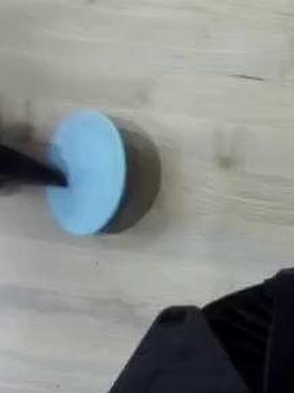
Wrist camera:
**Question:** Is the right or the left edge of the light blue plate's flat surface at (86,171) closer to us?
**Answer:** Right.

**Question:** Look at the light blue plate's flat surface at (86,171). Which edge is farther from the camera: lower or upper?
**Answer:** Upper.

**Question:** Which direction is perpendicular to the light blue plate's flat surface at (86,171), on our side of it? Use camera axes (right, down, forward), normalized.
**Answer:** x=-0.54, y=-0.09, z=-0.83

